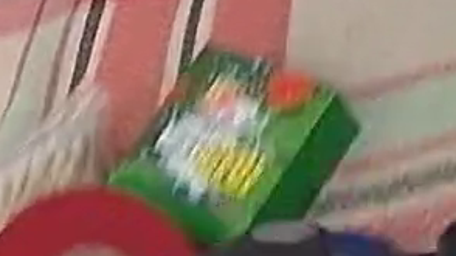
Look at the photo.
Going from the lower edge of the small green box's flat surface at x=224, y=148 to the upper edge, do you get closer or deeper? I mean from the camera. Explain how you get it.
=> Normal (right, down, forward): (-0.39, -0.59, -0.71)
Result: deeper
